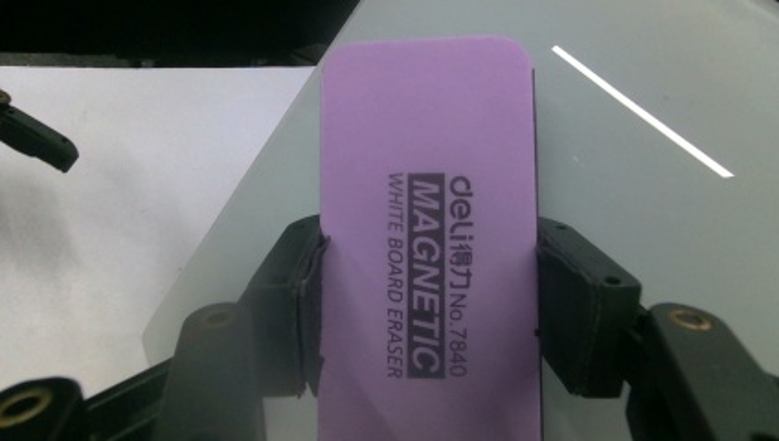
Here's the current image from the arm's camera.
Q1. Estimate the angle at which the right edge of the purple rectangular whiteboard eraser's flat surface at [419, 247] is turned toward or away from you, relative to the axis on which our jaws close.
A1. Toward by 7°

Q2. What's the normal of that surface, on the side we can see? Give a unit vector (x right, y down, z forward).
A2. x=-0.11, y=-0.05, z=-0.99

